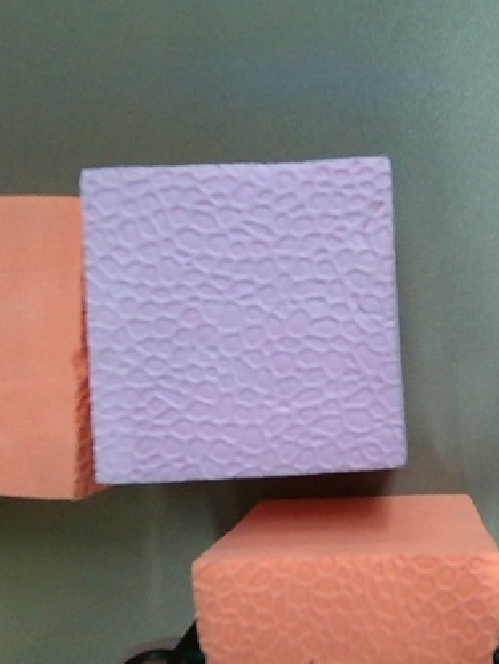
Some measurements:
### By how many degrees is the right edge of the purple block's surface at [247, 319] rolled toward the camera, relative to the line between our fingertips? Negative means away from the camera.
0

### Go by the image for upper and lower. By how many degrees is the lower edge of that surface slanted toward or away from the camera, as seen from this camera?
Toward by 6°

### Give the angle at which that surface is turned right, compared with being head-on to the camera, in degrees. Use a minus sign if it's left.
-14

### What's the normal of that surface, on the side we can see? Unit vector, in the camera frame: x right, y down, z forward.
(-0.23, -0.08, -0.97)

